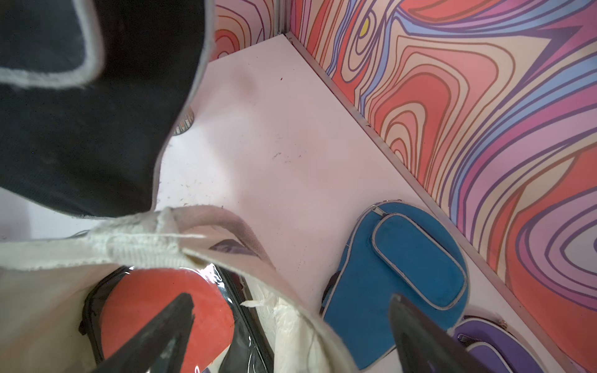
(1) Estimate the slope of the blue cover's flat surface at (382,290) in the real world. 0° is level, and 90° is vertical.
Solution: 9 degrees
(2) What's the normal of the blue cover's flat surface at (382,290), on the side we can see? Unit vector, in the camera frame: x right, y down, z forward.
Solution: (-0.04, -0.43, -0.90)
